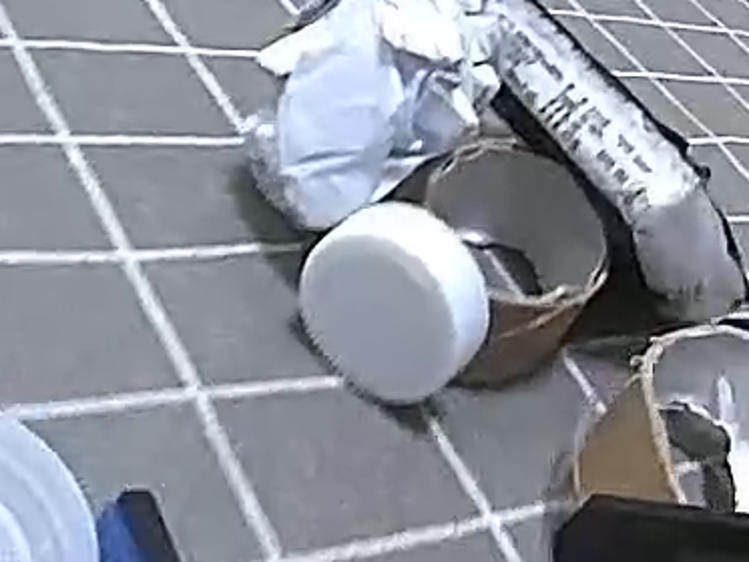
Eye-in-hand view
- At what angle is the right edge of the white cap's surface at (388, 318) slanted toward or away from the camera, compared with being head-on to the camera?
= 27° toward the camera.
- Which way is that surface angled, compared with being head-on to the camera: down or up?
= Down.
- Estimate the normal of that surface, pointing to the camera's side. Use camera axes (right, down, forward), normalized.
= x=-0.41, y=0.41, z=-0.81
